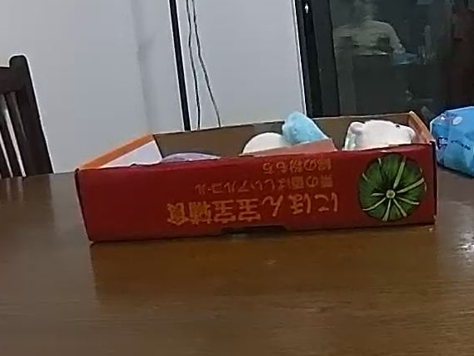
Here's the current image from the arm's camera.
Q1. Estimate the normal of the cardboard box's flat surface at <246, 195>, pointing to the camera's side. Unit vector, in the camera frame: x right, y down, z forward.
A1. [-0.19, 0.27, -0.95]

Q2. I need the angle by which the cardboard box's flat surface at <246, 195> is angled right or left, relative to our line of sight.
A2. 11 degrees left.

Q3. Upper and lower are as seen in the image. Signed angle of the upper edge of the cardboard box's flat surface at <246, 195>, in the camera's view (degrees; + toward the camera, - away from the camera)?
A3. 17

